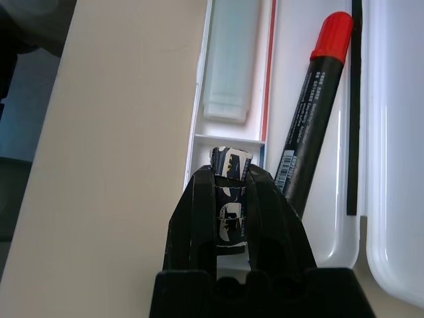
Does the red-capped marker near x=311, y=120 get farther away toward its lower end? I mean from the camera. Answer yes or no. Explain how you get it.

Ends: lower x=285, y=212; upper x=340, y=12
Axis, upper to lower (right, down, forward): (-0.32, 0.94, -0.16)
Result: No.

